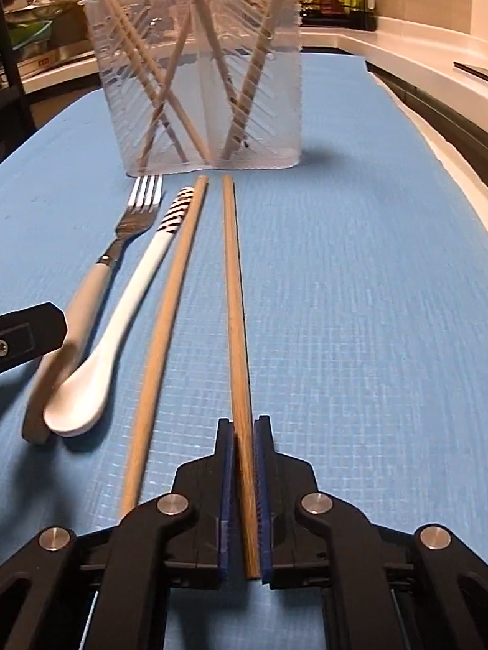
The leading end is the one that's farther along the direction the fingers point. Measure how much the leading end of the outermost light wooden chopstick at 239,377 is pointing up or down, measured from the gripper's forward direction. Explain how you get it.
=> Ends: upper 227,174; lower 252,578
Axis, lower to upper (right, down, forward): [-0.06, -0.73, 0.68]
Fingers: [-0.01, -0.22, 0.98]
Result: 34 degrees up
